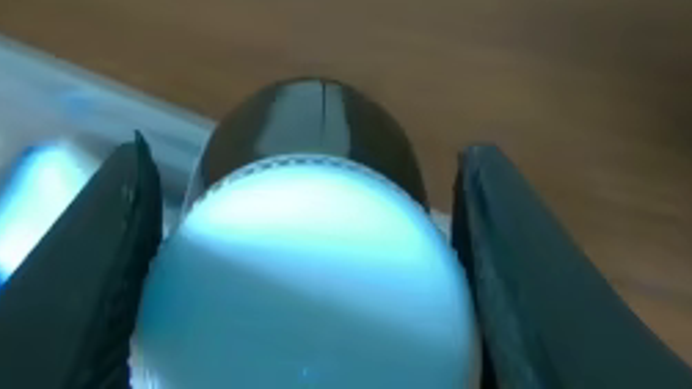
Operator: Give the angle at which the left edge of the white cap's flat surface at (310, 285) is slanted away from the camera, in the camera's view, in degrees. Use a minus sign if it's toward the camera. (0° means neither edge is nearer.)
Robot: -1
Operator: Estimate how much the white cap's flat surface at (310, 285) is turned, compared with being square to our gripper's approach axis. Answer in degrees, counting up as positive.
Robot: 28
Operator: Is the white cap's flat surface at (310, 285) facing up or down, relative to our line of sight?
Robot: Down
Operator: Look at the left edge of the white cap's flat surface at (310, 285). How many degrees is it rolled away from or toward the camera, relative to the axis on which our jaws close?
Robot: 1 degree toward the camera
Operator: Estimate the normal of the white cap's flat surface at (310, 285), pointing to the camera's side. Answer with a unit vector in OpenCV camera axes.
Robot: [0.05, 0.26, -0.96]
